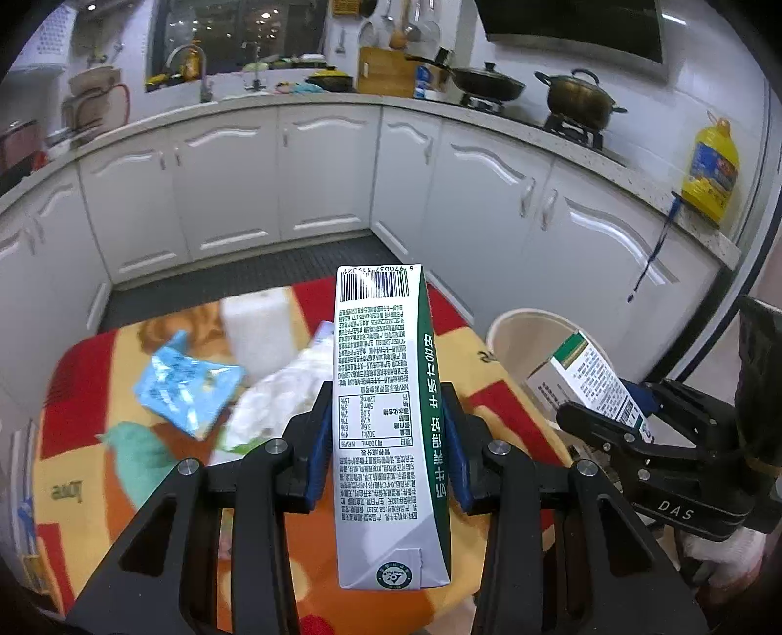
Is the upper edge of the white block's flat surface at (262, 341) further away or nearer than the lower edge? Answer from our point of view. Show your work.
Normal (right, down, forward): (0.46, 0.52, -0.72)
Result: nearer
